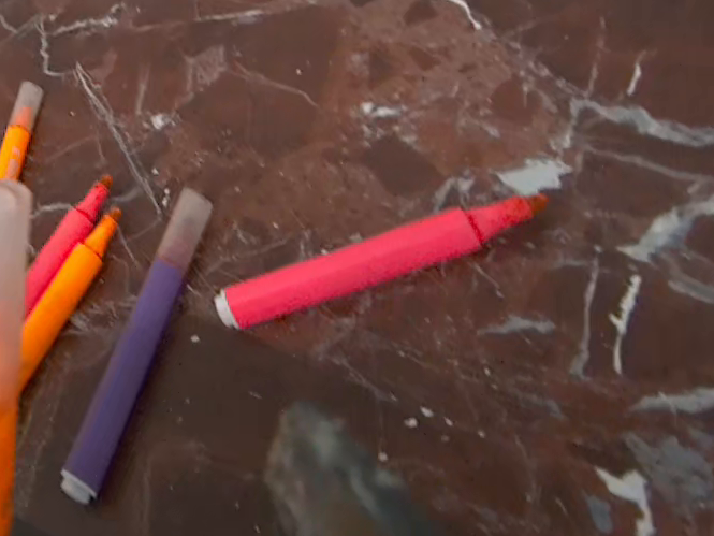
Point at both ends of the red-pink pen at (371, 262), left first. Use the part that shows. (218, 316) and (547, 201)
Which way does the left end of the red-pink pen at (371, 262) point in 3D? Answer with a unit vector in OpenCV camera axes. (-0.92, 0.38, 0.06)
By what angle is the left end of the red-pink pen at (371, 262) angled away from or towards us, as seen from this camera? 2° away from us
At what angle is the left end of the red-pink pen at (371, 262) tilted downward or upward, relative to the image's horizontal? 19° downward
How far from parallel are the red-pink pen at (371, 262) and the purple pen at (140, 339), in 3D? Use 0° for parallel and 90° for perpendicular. 54°
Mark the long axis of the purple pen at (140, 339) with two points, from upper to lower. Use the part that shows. (200, 195) and (73, 499)
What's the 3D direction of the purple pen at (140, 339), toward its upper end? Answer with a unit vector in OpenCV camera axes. (0.31, -0.87, 0.40)
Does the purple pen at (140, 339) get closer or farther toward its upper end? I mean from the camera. Farther
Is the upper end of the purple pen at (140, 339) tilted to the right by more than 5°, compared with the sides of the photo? Yes
